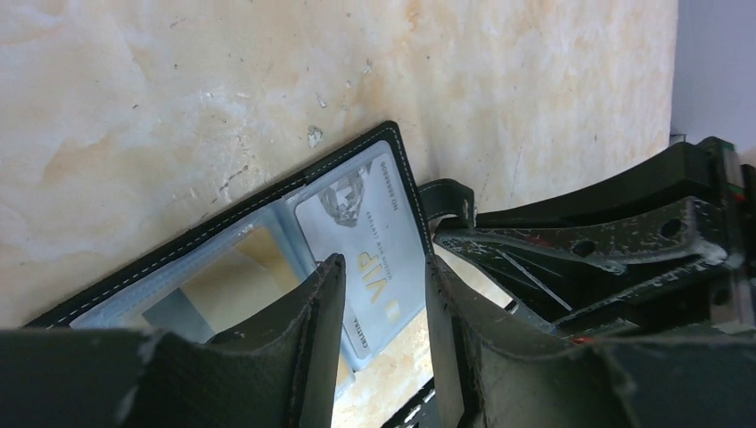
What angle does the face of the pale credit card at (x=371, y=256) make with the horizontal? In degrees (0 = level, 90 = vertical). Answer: 1 degree.
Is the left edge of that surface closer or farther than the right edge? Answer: Closer.
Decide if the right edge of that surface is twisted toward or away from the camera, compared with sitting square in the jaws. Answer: Away.
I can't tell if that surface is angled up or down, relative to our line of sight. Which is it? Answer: Down.
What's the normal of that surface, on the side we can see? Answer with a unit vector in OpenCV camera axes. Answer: (0.66, 0.12, -0.74)
